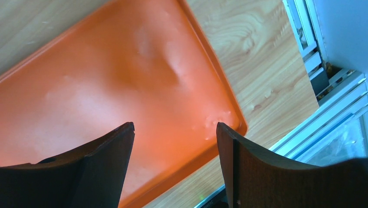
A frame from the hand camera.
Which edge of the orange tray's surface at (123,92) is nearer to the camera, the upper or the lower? The upper edge.
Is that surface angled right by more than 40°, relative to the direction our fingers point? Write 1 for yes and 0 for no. 0
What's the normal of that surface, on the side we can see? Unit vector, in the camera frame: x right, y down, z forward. [0.29, 0.43, -0.86]
